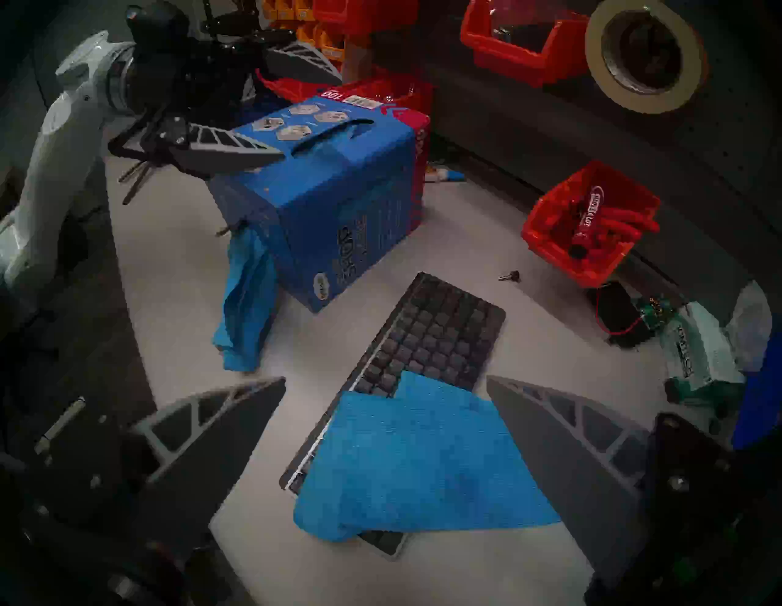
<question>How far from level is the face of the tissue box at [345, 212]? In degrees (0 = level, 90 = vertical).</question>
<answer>90°.</answer>
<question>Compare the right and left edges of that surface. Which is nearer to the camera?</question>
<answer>Left.</answer>
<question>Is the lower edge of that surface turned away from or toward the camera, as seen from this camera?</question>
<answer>Away.</answer>
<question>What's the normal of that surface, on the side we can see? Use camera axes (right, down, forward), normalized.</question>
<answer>x=0.76, y=0.54, z=-0.36</answer>
